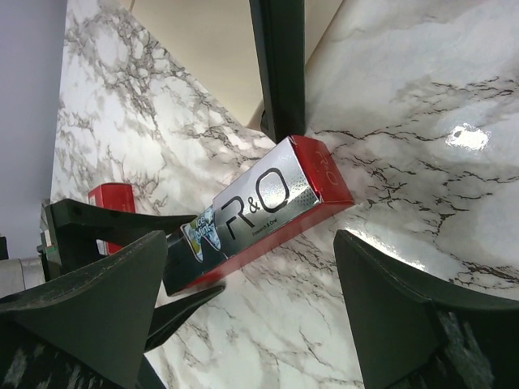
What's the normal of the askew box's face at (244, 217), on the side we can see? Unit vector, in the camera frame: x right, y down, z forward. (-0.68, 0.04, -0.73)
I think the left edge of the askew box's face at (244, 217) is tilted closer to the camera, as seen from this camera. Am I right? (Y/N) N
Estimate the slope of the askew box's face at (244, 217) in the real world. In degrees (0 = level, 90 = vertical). 1 degree
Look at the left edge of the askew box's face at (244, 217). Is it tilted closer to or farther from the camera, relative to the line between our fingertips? farther
